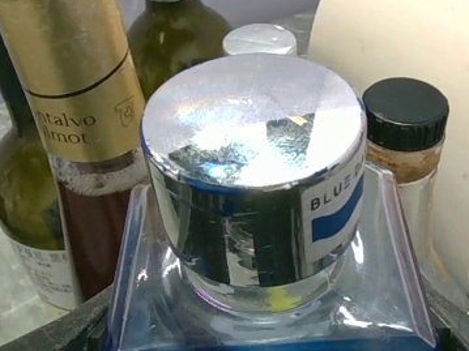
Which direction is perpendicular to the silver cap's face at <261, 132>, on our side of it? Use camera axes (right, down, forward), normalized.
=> (-0.09, -0.70, -0.71)
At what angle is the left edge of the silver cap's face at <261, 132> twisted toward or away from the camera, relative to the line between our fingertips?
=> 0°
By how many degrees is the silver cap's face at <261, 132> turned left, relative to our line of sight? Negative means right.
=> 5
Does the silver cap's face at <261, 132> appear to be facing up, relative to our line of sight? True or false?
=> True
